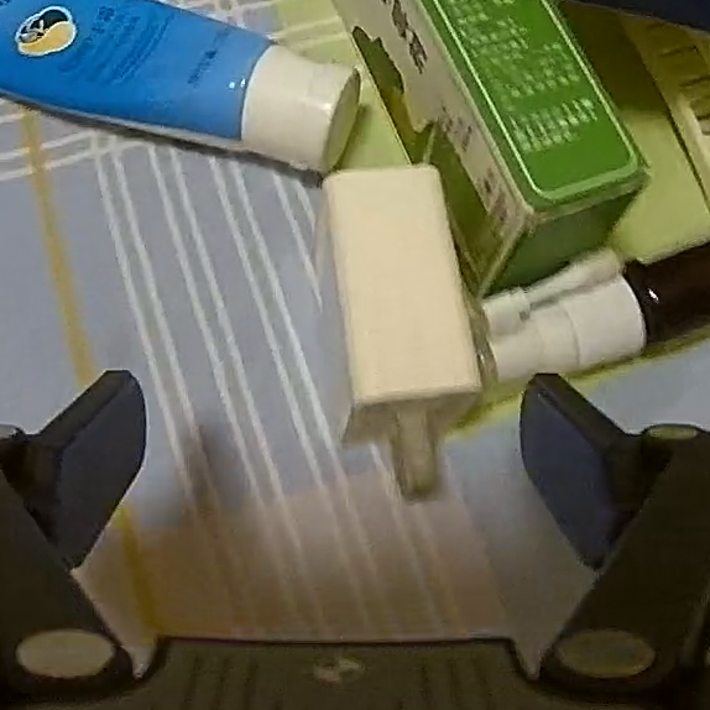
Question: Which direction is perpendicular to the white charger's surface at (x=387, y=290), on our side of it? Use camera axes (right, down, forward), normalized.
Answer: x=0.07, y=-0.30, z=-0.95

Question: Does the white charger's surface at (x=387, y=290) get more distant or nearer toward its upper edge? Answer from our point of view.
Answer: more distant

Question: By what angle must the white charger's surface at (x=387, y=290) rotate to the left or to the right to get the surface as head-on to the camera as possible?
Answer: turn it left by 6 degrees

